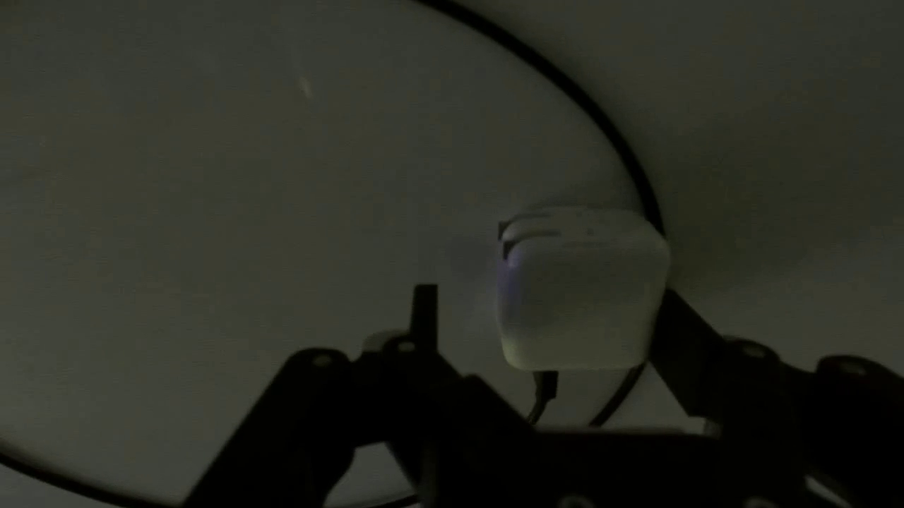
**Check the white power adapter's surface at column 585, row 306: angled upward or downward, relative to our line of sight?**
downward

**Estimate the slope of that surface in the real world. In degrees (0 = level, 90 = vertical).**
2 degrees

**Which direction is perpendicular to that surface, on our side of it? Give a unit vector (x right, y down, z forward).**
x=0.02, y=0.44, z=-0.90

